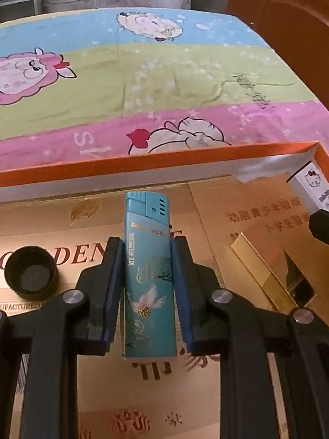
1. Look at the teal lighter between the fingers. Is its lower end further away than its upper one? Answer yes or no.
no
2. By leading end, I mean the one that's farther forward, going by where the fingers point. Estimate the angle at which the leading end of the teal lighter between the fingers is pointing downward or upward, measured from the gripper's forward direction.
38 deg upward
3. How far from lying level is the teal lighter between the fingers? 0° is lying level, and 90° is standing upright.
1 deg
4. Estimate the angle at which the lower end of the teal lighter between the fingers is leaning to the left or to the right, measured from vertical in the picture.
2 deg to the right
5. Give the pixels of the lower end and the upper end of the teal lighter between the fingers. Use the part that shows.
(150, 359) and (145, 191)
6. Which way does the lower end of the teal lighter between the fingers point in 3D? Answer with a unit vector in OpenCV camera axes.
x=0.06, y=0.89, z=-0.46
